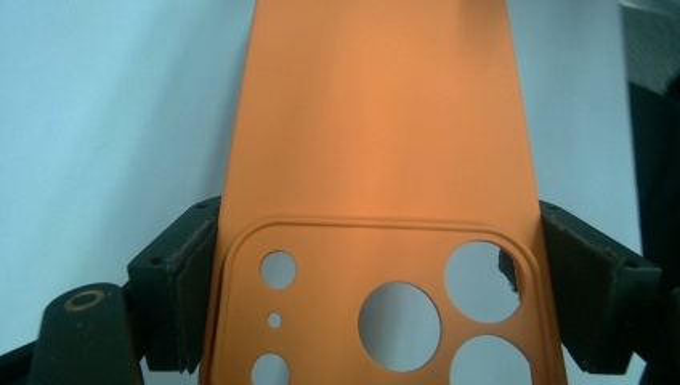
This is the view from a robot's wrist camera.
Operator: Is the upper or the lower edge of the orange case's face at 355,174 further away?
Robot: Upper
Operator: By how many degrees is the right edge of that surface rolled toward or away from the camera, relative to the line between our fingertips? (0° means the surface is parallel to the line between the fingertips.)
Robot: 0 degrees
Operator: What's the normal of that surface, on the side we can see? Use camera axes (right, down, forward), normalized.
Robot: x=0.00, y=-0.33, z=-0.94
